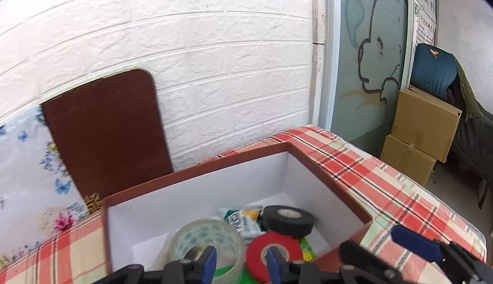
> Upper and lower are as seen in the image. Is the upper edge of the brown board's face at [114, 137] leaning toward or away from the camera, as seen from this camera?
Toward the camera.
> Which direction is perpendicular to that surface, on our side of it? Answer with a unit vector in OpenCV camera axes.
(0.62, 0.30, -0.73)
